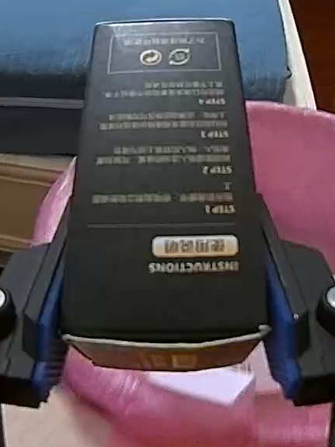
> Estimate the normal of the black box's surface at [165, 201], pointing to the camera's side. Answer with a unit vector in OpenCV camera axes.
[-0.02, -0.42, -0.91]
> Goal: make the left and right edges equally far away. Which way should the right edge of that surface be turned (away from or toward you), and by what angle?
Turn it 2 deg away from me.
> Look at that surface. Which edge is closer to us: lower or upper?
Lower.
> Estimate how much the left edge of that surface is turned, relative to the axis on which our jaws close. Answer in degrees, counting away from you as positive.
2
